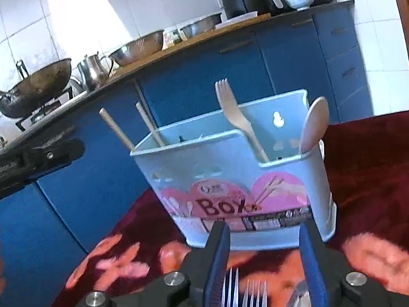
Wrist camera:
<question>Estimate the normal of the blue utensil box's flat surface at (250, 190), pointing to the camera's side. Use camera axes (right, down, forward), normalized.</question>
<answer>(-0.33, 0.51, -0.79)</answer>
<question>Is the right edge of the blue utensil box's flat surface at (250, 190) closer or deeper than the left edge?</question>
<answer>closer</answer>
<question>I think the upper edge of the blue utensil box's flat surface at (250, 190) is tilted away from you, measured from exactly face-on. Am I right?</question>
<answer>nope</answer>
